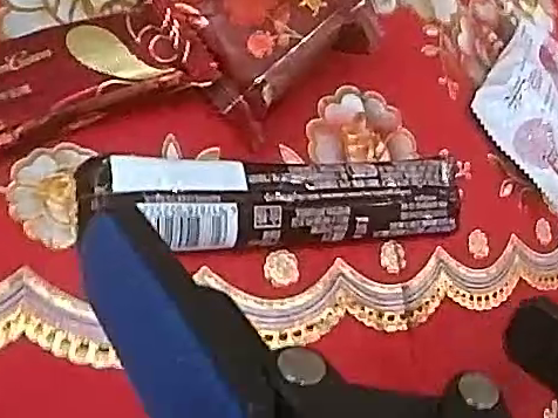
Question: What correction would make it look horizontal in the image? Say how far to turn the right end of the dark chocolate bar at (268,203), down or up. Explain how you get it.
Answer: Ends: right (459,204); left (73,193)
Result: Turn it up by 2 degrees

